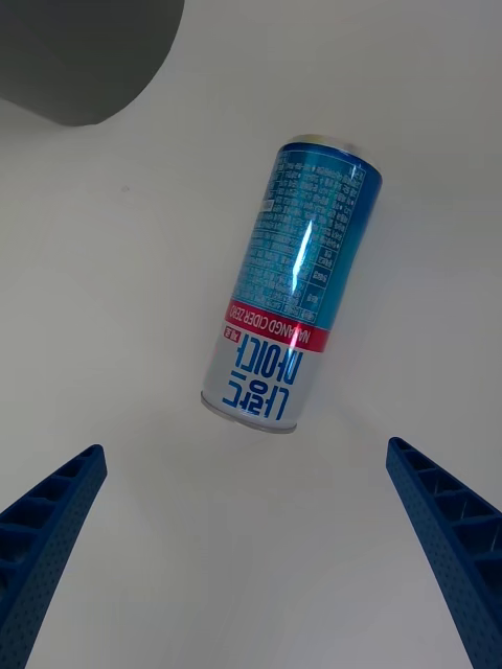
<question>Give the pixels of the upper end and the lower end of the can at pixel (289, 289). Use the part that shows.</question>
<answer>(339, 141) and (244, 424)</answer>
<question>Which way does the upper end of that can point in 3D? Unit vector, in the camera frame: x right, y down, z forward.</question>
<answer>x=0.31, y=-0.95, z=-0.09</answer>
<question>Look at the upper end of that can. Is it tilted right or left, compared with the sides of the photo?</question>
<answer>Right.</answer>
